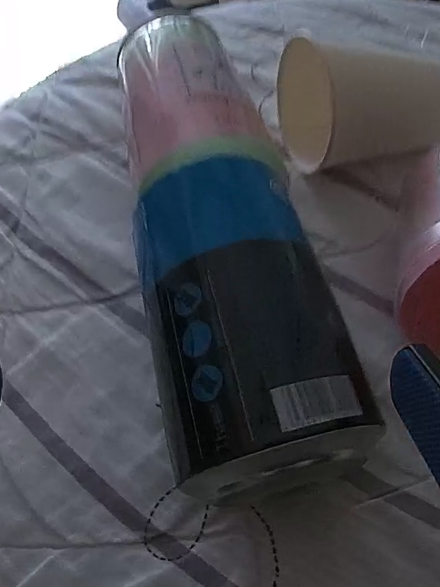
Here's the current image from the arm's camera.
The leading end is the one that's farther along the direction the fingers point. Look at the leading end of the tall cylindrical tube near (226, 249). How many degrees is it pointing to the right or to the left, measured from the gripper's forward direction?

9 degrees to the left.

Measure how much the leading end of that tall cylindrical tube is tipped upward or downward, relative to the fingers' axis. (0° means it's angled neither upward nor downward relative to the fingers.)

32 degrees upward.

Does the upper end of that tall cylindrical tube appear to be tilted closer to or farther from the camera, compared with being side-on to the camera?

Farther from the camera.

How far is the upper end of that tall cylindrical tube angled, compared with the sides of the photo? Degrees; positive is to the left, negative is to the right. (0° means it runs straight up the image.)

14

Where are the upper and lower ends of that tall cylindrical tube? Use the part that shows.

(167, 12) and (281, 486)

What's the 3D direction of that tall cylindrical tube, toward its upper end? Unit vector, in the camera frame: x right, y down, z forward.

[-0.18, -0.83, 0.52]

